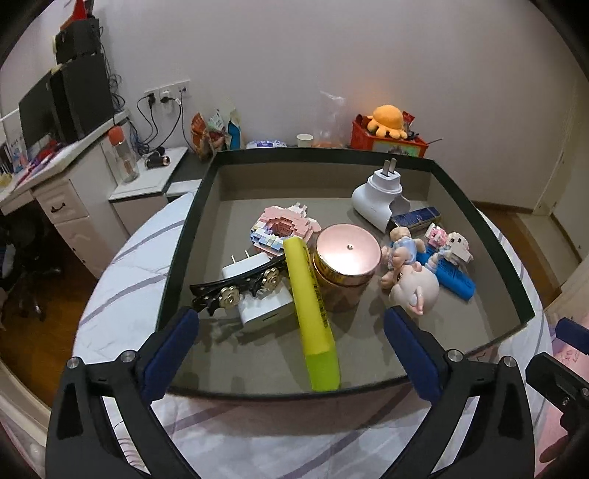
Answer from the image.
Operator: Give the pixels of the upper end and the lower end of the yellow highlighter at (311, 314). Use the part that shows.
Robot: (293, 236) and (329, 390)
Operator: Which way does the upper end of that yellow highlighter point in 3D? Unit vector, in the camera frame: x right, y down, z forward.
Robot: (-0.22, -0.91, 0.35)
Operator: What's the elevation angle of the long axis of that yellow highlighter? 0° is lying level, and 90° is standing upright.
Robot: 19°
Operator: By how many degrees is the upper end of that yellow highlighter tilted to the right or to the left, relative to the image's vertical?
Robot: left by 13°
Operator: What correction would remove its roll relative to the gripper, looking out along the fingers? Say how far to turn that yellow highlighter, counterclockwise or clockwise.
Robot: turn it CW by 15°
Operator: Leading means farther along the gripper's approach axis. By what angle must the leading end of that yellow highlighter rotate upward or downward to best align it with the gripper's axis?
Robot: turn it down by 54°
